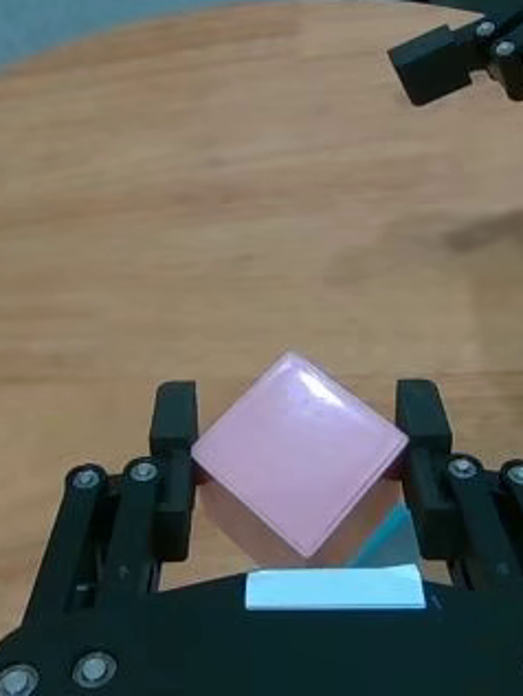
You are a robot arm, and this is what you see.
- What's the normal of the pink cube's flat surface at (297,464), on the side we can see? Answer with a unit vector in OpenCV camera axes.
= (-0.04, -0.52, -0.85)
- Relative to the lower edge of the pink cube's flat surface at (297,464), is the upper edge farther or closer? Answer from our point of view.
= farther
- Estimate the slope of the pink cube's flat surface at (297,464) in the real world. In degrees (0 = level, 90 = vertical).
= 13°
